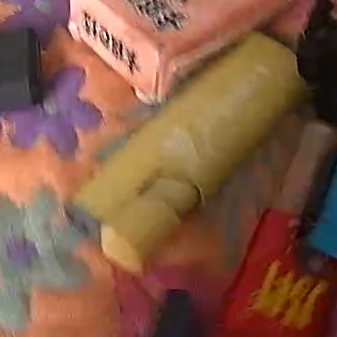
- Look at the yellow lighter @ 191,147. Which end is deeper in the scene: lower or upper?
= upper
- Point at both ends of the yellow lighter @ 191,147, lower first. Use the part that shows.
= 95,246 and 290,49
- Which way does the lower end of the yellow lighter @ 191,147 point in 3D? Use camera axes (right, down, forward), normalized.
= [-0.62, 0.62, -0.48]
